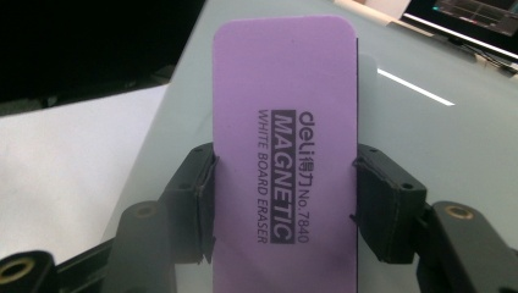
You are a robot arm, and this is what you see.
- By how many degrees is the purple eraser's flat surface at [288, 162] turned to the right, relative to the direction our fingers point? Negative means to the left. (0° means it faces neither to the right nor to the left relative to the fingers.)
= -6
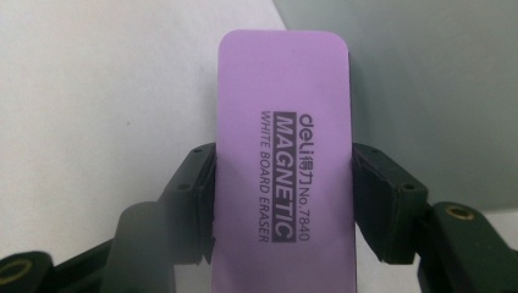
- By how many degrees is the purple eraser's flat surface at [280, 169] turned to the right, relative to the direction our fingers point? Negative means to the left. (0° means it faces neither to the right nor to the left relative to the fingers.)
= -1
